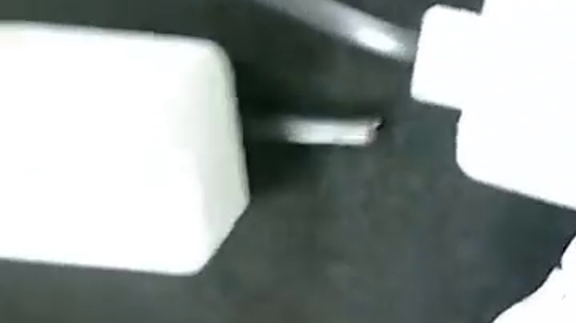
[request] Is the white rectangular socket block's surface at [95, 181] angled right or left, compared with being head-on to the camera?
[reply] left
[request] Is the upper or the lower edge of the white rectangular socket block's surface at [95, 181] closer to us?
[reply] the upper edge
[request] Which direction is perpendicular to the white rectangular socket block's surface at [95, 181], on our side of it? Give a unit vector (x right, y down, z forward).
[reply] (-0.26, 0.29, -0.92)
